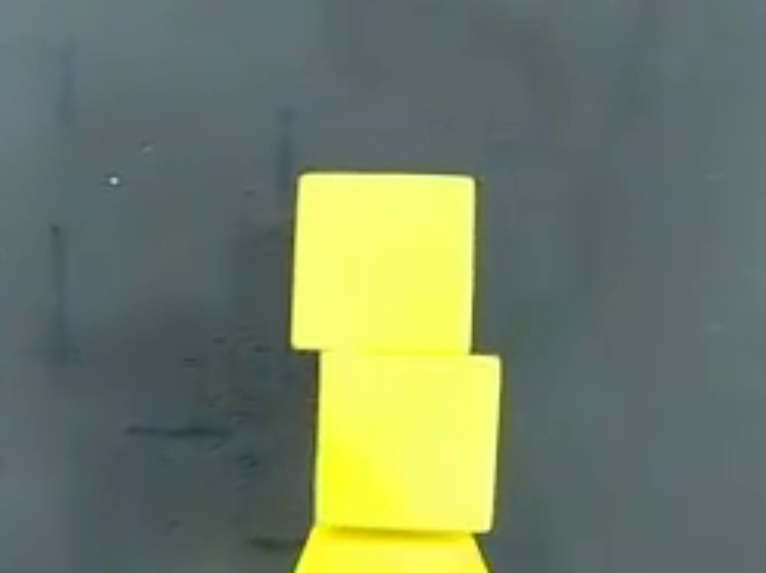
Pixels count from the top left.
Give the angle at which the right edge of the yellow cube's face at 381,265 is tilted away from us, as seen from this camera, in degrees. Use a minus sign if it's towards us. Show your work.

Normal (right, down, forward): [-0.05, -0.09, -0.99]
Result: -3

